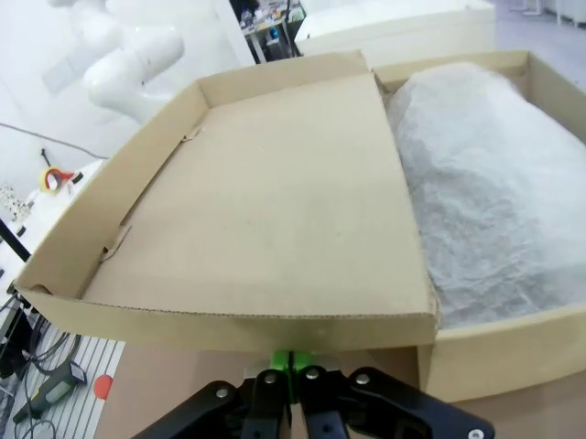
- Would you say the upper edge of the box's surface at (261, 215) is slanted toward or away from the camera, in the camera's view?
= Away
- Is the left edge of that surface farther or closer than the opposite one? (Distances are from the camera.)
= Farther
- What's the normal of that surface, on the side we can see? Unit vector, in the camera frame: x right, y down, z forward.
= [-0.22, -0.75, -0.63]
